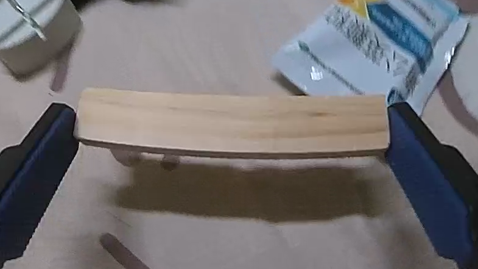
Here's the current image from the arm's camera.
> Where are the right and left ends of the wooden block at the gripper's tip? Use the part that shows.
(x=389, y=122) and (x=76, y=117)
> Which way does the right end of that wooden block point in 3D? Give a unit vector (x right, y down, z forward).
(1.00, 0.02, -0.03)
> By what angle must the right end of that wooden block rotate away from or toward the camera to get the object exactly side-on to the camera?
Turn it away from the camera by 3°
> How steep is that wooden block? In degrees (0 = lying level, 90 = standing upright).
1°
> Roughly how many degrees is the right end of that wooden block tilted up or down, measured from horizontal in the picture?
Down by 1°
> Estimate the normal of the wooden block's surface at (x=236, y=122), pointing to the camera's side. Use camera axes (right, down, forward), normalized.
(-0.02, -0.15, -0.99)
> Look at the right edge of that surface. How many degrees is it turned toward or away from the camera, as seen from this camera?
Toward the camera by 2°
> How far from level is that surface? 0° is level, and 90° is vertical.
9°
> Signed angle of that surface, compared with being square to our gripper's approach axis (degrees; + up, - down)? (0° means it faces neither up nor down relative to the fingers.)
44
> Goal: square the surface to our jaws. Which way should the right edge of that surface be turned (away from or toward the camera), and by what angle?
Turn it away from the camera by 4°
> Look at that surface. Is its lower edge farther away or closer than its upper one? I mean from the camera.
Closer
